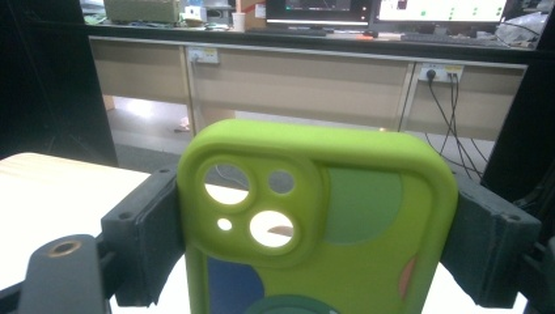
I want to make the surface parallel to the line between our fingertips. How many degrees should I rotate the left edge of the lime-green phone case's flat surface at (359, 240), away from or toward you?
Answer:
turn it toward me by 5°
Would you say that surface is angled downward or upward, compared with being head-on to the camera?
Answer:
down
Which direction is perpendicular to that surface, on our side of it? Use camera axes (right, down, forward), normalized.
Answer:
[-0.09, 0.29, -0.95]
